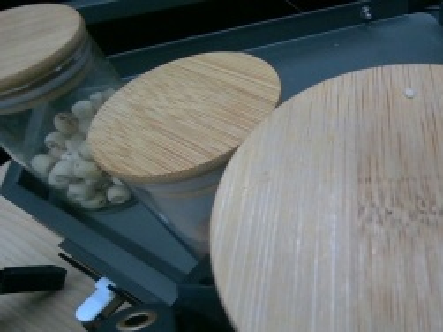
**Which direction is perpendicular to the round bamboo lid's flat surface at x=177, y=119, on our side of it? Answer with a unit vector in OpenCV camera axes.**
[-0.37, -0.68, -0.63]

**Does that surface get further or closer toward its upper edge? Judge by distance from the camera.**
further

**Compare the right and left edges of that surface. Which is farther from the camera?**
left

